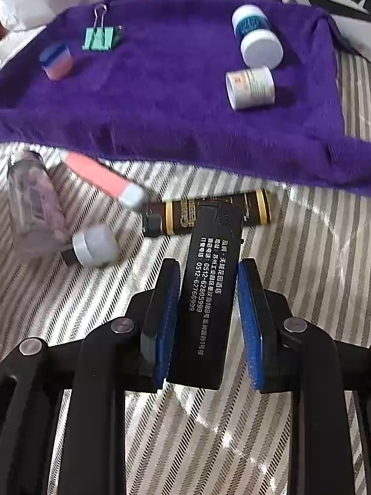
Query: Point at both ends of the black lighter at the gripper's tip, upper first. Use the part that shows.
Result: (222,200) and (193,388)
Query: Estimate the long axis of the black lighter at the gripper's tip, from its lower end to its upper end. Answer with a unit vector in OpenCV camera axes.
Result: (0.18, -0.94, 0.30)
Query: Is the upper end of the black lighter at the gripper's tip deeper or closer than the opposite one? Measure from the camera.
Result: deeper
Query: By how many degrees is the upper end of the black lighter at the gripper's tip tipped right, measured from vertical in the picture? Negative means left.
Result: 9
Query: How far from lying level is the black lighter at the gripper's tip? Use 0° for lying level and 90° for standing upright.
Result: 3°
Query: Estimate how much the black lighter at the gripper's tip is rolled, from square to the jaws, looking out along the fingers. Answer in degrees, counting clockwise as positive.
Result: 12
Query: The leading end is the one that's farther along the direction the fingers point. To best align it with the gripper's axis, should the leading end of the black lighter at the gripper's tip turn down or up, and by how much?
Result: turn it down by 46°
